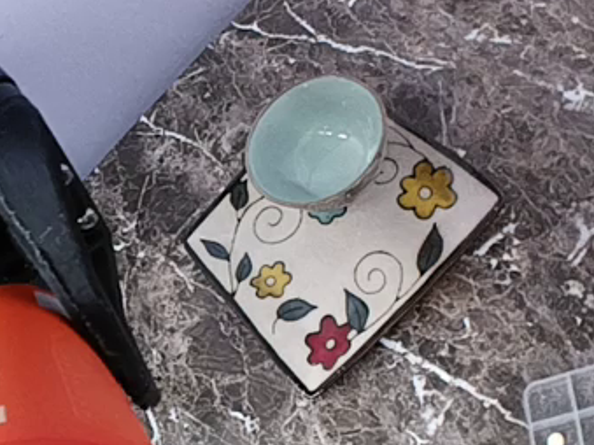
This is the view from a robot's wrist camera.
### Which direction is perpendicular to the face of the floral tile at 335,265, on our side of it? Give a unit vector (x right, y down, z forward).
[-0.42, -0.49, -0.76]

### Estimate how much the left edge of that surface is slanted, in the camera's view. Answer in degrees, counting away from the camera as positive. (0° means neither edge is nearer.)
23

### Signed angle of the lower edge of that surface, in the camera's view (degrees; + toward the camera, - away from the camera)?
29

